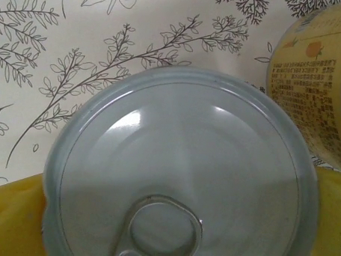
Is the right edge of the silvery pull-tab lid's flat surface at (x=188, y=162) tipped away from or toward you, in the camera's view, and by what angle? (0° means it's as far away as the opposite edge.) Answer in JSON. {"direction": "away", "degrees": 3}
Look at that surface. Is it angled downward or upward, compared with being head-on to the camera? Down
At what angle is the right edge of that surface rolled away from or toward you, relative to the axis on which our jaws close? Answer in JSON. {"direction": "away", "degrees": 2}
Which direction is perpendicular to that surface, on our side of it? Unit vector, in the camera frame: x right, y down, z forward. x=0.00, y=0.15, z=-0.99
